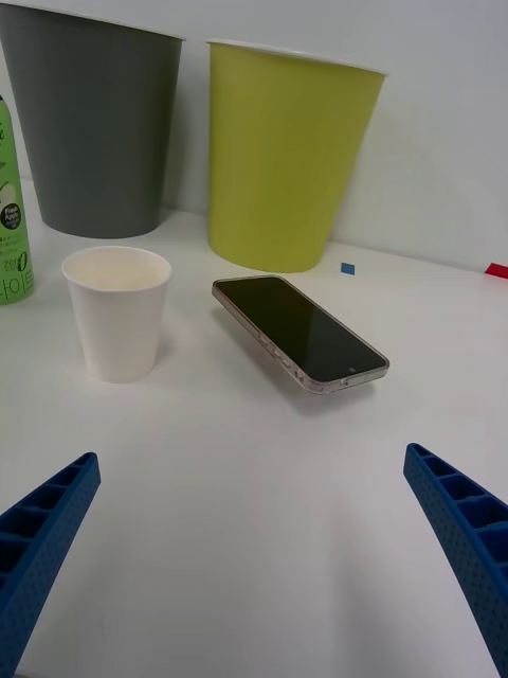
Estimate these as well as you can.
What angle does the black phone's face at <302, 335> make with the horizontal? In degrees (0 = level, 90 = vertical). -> 0 degrees.
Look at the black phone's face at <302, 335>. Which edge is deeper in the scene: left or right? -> Right.
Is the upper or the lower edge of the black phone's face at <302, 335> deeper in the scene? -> Upper.
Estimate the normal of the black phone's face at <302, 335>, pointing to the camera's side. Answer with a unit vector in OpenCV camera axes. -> (0.17, -0.83, -0.53)
